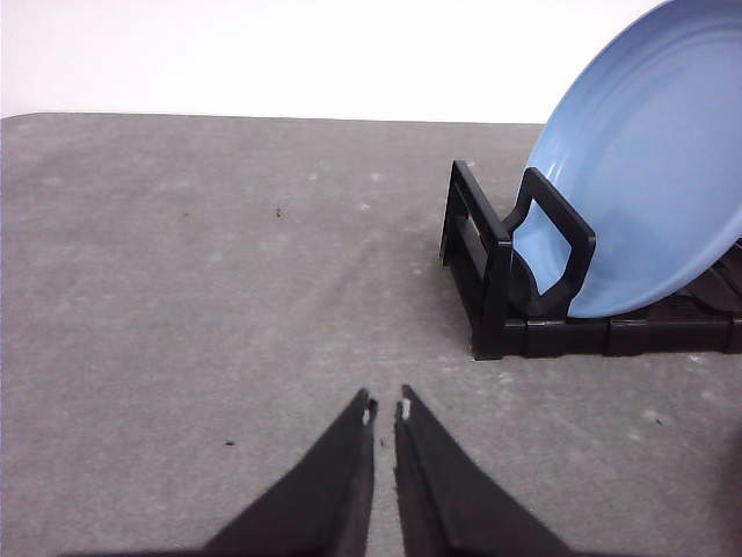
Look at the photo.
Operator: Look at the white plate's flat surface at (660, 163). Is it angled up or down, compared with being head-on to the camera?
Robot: up
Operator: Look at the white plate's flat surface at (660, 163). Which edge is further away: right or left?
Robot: left
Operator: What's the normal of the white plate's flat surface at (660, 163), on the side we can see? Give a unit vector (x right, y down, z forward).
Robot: (-0.92, -0.31, -0.25)
